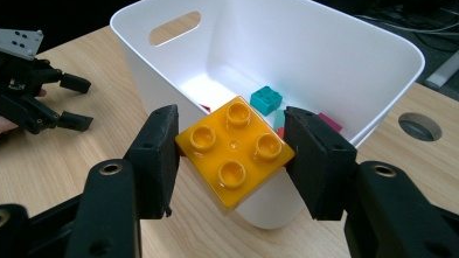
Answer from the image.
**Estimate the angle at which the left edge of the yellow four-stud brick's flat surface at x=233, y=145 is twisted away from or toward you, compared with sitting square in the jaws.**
0 degrees

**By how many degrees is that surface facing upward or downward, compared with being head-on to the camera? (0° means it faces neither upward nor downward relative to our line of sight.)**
up by 21 degrees

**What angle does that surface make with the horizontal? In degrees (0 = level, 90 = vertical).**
14 degrees

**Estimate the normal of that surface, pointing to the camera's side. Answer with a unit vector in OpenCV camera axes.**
[0.07, -0.42, -0.91]

